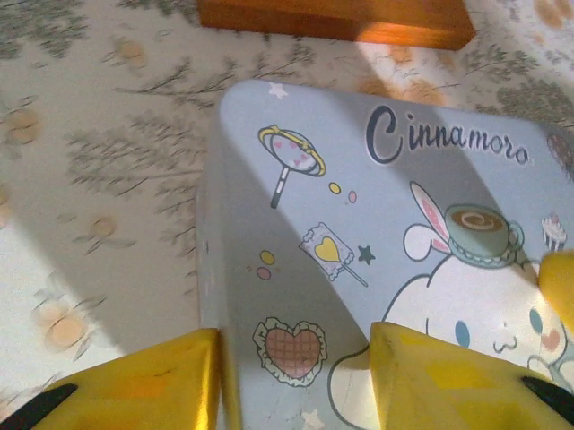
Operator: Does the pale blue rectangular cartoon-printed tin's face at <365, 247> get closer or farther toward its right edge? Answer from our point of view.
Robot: farther
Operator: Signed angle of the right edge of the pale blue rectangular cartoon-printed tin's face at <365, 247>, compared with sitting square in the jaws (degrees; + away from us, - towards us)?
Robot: 21
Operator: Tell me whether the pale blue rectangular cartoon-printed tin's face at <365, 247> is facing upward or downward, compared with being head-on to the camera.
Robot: upward
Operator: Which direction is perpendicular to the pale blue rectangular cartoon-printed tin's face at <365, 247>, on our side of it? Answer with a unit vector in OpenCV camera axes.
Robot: [0.34, -0.30, -0.89]
